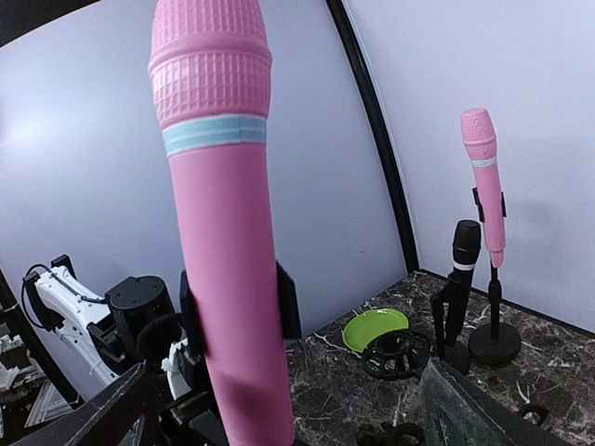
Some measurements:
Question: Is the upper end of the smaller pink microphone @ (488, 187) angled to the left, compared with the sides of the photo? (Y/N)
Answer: Y

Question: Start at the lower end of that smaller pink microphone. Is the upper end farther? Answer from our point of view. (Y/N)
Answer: N

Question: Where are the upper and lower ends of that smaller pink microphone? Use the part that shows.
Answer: (472, 108) and (497, 267)

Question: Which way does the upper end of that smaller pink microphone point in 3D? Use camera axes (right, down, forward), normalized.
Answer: (-0.39, -0.84, -0.38)

